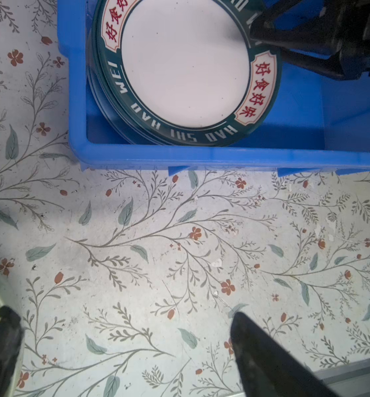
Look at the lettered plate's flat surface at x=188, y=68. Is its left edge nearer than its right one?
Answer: Yes
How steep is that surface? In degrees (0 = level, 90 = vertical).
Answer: 4°
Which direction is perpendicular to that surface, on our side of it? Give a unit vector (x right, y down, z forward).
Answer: [0.39, -0.07, -0.92]
